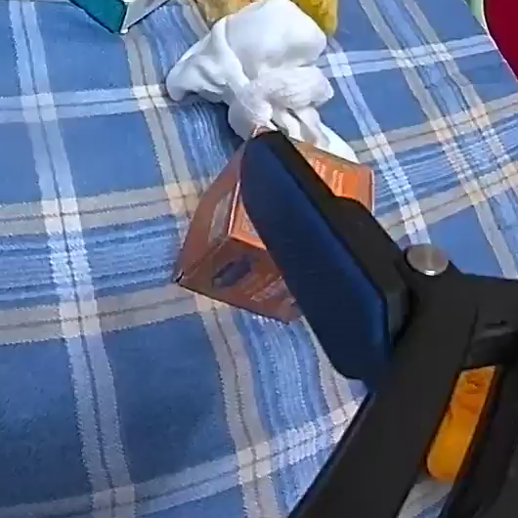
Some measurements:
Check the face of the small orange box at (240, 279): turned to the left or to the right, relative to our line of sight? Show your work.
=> Normal (right, down, forward): (-0.20, 0.85, -0.48)
Result: left
